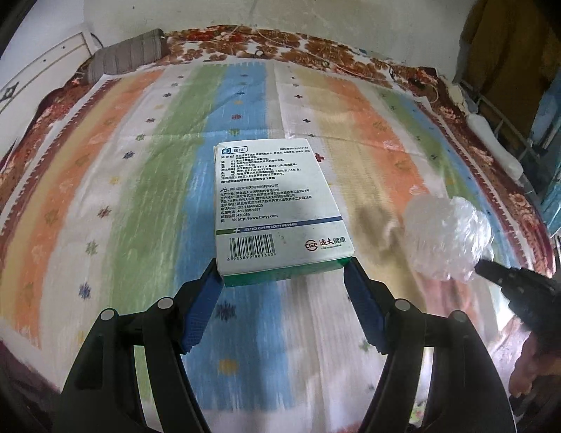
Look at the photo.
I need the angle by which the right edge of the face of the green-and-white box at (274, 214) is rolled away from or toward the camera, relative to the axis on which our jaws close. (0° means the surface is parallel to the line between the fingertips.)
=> away by 5 degrees
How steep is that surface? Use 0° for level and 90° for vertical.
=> 4 degrees
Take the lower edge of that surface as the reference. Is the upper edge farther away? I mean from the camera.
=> yes
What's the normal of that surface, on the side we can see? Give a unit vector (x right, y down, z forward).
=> x=0.08, y=-0.56, z=-0.82
